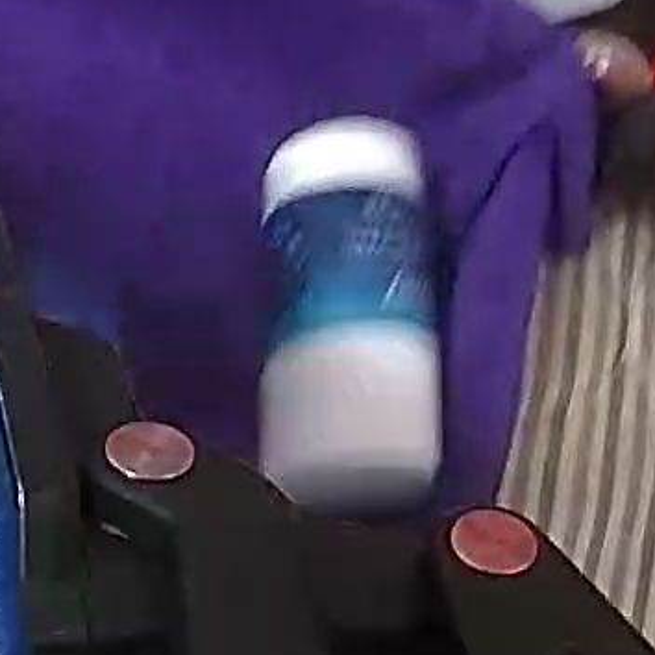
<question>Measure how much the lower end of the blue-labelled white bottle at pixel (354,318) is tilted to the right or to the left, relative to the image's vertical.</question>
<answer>0 degrees.</answer>
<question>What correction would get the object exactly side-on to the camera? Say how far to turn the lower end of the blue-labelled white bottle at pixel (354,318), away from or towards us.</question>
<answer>Turn it 27 degrees away from us.</answer>
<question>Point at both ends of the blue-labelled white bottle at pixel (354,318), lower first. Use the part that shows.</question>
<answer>(348,516) and (349,120)</answer>
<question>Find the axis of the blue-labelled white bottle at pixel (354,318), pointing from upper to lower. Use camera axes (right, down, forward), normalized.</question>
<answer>(0.01, 0.90, -0.44)</answer>
